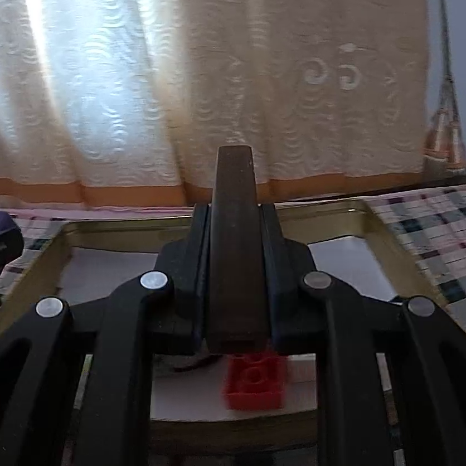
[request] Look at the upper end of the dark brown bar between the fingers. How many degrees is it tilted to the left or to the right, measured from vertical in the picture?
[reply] Left by 1°
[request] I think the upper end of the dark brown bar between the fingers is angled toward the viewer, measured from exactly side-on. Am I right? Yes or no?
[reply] No
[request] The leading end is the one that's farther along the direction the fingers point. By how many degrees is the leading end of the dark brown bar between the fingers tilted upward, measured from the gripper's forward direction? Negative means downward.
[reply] 11
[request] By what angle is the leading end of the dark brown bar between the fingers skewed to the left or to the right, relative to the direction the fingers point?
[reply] 0°
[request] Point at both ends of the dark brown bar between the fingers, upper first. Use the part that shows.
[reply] column 234, row 146 and column 237, row 354
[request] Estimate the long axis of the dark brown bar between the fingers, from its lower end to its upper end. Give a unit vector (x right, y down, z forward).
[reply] x=0.00, y=-0.69, z=0.72
